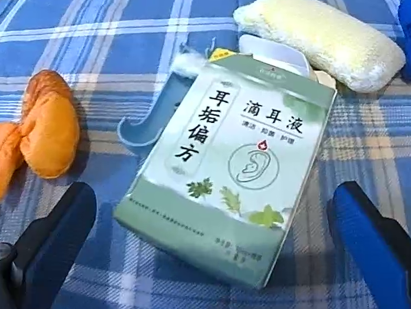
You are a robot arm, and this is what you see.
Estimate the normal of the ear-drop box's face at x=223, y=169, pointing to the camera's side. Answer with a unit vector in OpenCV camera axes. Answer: x=-0.08, y=-0.43, z=-0.90
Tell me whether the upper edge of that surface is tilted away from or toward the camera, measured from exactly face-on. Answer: Away
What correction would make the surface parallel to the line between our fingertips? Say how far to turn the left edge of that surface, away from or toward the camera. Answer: Turn it 4° toward the camera
